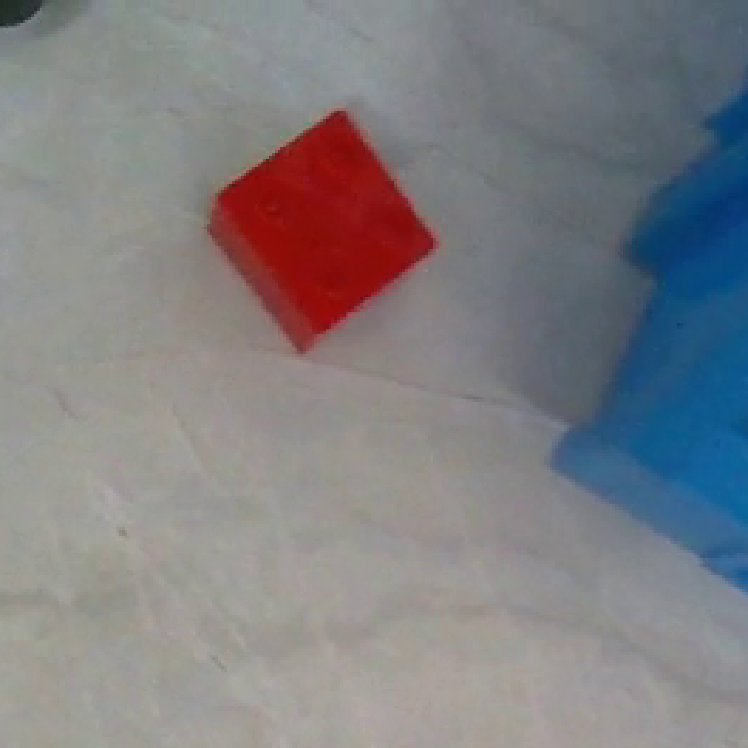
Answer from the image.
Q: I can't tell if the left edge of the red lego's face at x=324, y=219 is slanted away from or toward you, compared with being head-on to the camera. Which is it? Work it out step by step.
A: Normal (right, down, forward): (0.19, -0.18, -0.97)
Result: toward me
